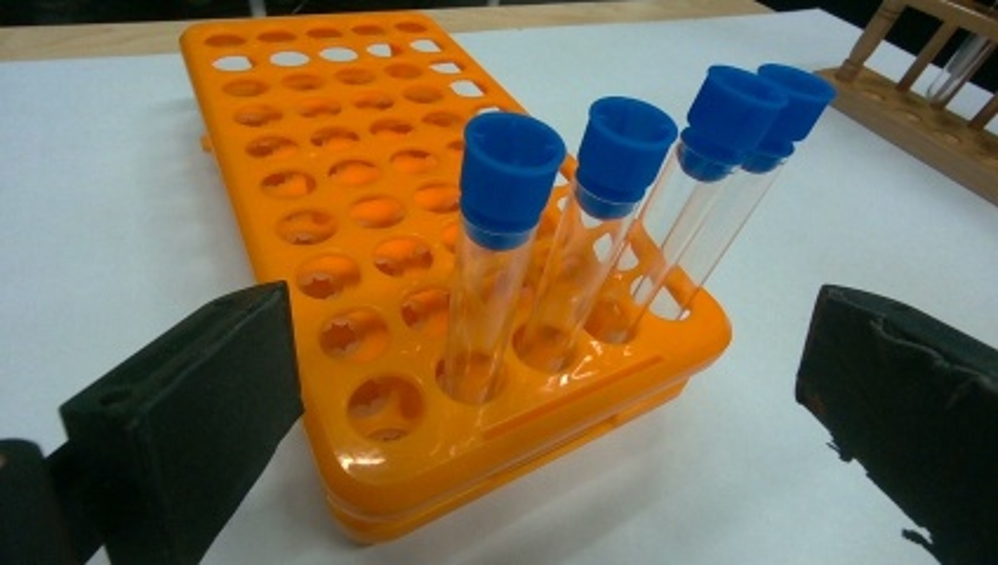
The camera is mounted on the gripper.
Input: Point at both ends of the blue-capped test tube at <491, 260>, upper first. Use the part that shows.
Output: <518, 114> and <466, 402>
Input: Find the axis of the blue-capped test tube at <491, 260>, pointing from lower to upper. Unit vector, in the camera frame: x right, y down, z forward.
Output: [0.13, -0.63, -0.76]
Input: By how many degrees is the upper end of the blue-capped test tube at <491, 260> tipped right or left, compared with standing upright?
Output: Left by 1 degree
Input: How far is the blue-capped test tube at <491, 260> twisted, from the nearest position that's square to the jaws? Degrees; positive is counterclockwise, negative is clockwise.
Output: -9
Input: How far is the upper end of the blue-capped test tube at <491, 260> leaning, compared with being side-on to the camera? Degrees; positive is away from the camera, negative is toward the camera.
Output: -53
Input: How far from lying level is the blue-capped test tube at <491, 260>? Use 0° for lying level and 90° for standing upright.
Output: 87 degrees
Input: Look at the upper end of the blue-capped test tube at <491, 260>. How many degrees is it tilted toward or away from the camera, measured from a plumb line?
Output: Toward by 3 degrees
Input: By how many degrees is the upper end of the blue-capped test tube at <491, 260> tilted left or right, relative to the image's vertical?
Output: Right by 10 degrees
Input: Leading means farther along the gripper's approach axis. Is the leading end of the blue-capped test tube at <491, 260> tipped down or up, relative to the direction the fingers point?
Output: Down
